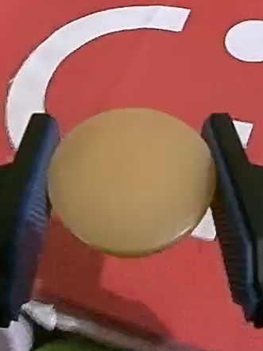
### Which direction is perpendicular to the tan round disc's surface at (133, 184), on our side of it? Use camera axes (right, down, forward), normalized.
x=-0.04, y=-0.43, z=-0.90

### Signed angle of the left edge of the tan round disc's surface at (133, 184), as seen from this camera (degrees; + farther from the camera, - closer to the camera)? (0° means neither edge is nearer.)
2

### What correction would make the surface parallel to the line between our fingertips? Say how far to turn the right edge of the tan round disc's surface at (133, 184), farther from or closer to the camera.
Turn it 3° farther from the camera

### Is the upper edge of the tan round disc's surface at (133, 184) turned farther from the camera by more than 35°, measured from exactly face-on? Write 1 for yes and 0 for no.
0

